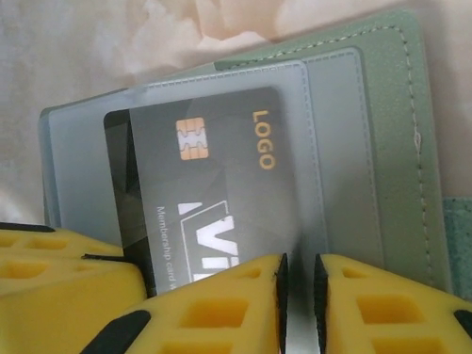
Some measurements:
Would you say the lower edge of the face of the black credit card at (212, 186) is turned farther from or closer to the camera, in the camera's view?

Farther

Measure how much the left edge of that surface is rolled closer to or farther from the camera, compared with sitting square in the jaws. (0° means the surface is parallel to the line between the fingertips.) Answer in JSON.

{"direction": "farther", "degrees": 22}

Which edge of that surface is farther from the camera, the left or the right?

Left

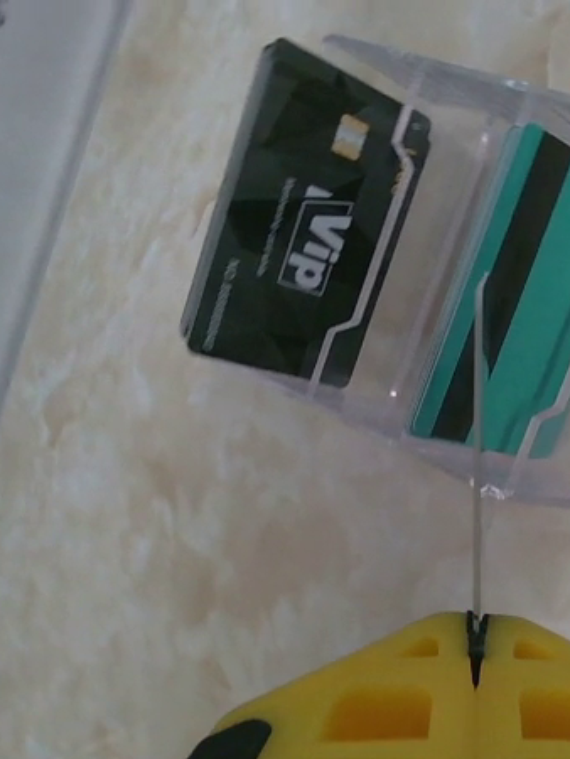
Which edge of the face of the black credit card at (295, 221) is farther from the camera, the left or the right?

Right

